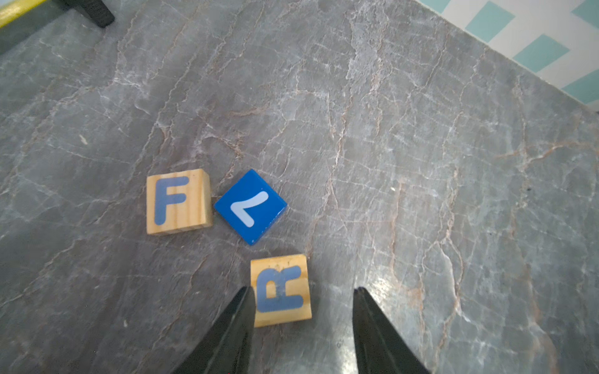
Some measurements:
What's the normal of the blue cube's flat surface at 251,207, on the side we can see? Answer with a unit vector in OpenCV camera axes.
x=0.10, y=-0.26, z=-0.96
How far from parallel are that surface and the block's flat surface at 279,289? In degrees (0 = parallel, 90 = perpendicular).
0°
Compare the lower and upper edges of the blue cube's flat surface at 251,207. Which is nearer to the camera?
the lower edge
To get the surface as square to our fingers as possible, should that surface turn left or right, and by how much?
turn it 9° left
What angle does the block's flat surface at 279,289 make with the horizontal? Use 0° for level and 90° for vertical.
0°
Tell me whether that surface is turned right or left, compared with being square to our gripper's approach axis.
right
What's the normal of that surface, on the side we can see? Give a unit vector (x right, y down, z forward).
x=0.10, y=-0.26, z=-0.96
